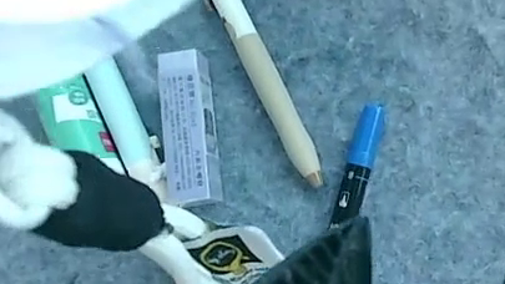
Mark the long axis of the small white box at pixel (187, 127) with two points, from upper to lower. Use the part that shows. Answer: (181, 49) and (192, 205)
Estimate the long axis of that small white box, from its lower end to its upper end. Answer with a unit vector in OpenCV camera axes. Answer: [-0.09, -0.98, 0.19]
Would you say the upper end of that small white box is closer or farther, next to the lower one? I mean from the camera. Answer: farther
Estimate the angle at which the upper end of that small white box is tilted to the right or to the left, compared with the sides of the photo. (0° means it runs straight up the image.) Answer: 4 deg left
